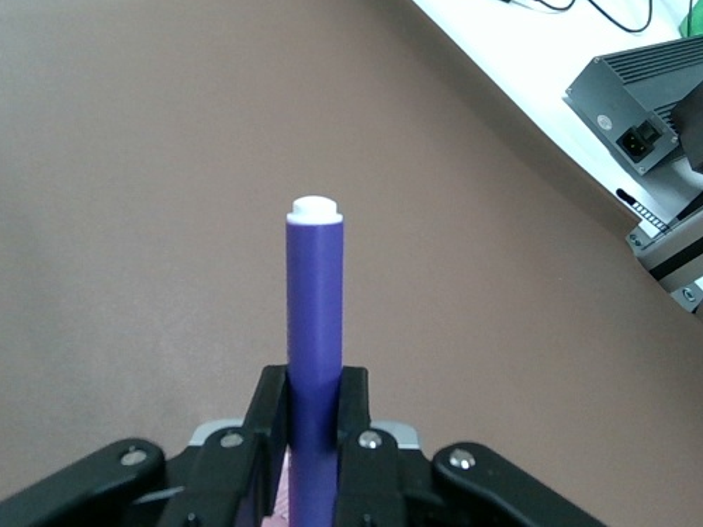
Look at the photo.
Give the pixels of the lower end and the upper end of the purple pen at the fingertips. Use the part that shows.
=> x=312, y=526 and x=315, y=196
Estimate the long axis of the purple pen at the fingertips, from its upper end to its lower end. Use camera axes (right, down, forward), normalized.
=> x=-0.01, y=0.99, z=0.14
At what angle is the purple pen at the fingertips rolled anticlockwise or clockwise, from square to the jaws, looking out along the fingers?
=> Clockwise by 2 deg
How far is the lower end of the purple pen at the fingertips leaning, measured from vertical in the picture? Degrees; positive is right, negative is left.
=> -1
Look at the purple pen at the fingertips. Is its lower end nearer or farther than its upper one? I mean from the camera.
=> Farther
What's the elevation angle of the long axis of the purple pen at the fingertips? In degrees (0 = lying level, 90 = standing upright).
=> 36 deg
